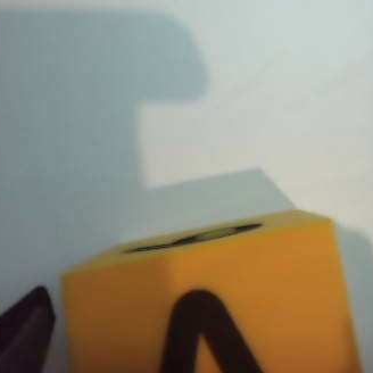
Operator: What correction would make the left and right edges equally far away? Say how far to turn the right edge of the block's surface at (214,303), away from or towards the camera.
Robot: turn it 1 degree away from the camera
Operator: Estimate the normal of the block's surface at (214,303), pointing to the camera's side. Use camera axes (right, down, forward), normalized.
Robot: [-0.08, -0.03, -1.00]
